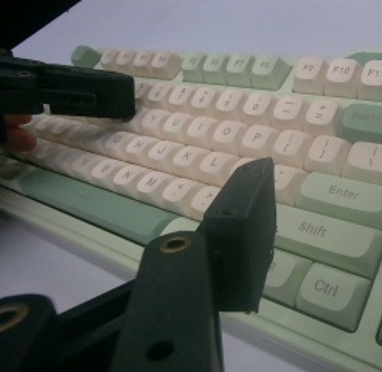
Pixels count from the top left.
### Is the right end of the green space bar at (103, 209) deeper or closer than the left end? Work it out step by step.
Ends: right (169, 233); left (23, 179)
Axis, left to right (right, down, forward): [0.68, 0.20, -0.71]
Result: Closer

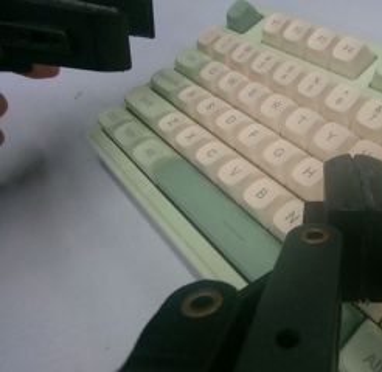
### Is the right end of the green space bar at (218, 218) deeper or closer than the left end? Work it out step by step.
Ends: right (271, 268); left (163, 164)
Axis, left to right (right, down, forward): [0.47, 0.47, -0.75]
Result: Closer

